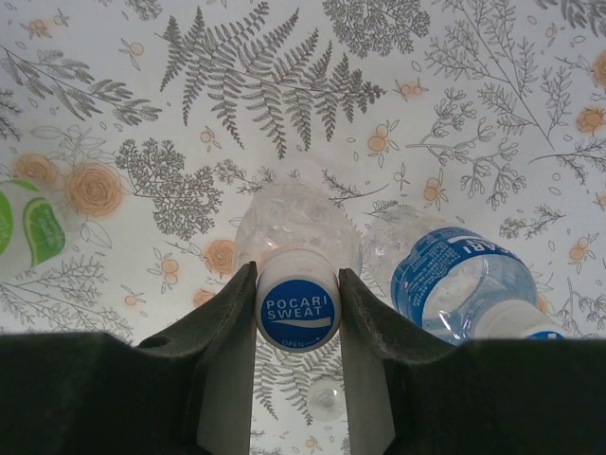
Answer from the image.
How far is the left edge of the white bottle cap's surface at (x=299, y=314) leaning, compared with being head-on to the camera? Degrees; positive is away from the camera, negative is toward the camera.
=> -3
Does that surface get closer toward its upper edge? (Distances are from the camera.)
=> Yes
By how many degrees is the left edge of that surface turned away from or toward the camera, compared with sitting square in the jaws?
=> Toward by 4 deg
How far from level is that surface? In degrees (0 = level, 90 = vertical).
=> 5 deg
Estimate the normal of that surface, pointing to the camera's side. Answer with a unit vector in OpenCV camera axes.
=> [0.06, 0.12, -0.99]
